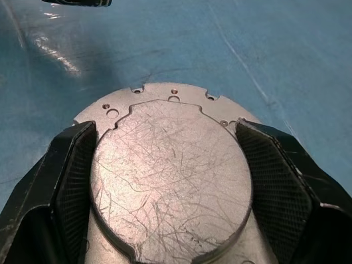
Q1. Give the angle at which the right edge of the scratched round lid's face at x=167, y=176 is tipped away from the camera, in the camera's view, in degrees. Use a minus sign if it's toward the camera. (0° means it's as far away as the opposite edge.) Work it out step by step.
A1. Normal (right, down, forward): [0.10, -0.62, -0.78]
Result: 6

